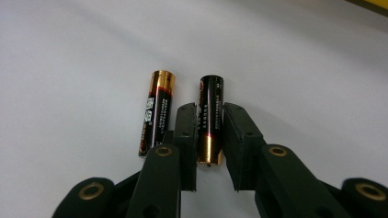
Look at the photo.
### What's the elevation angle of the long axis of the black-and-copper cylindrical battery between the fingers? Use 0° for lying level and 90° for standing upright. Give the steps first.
Ends: upper x=212, y=75; lower x=208, y=165
Axis, lower to upper (right, down, forward): [0.07, -0.92, 0.38]
Up: [-0.01, -0.33, -0.94]
Result: 3°

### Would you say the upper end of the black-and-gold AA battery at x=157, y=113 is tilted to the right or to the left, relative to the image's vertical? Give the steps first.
Ends: upper x=166, y=70; lower x=148, y=157
Result: right

